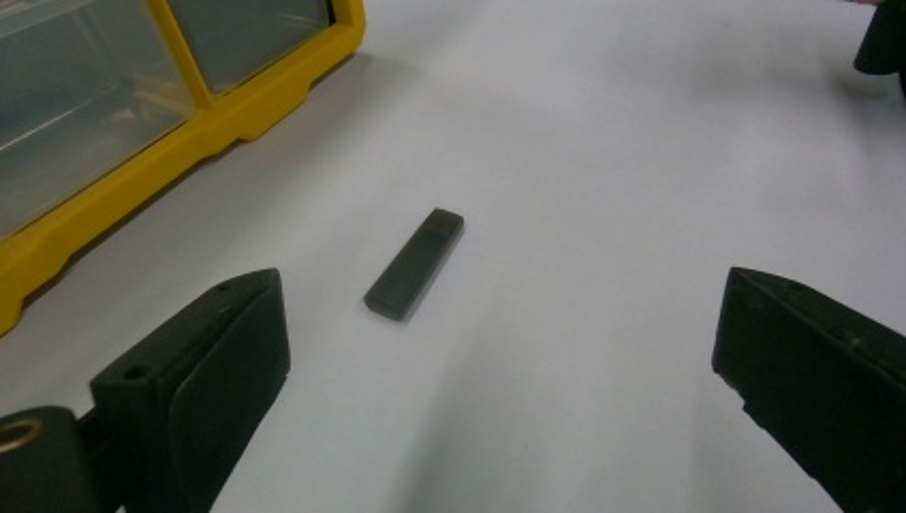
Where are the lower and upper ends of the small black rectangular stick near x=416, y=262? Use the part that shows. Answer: x=378, y=313 and x=454, y=212
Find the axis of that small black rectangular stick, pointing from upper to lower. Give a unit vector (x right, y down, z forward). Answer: x=-0.46, y=0.66, z=-0.60
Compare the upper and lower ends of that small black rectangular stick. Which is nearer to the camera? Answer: the lower end
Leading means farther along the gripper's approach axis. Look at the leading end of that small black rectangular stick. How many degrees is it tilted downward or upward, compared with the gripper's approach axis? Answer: 30 degrees upward
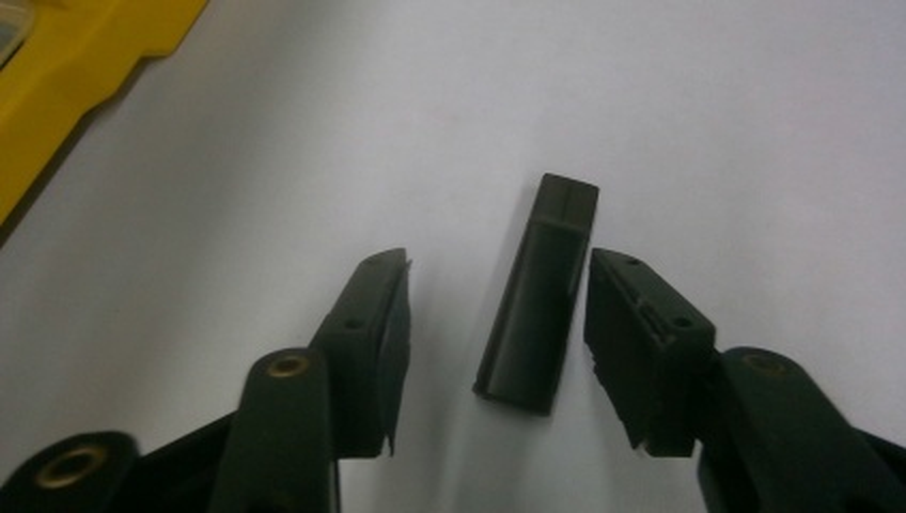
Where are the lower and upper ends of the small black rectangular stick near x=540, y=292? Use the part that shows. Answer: x=510, y=406 and x=571, y=179
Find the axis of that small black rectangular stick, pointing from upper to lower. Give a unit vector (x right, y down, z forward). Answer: x=-0.31, y=0.89, z=-0.33
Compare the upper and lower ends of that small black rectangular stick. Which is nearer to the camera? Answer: the lower end
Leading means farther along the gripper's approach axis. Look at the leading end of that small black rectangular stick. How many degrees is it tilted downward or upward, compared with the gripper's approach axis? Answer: 52 degrees upward
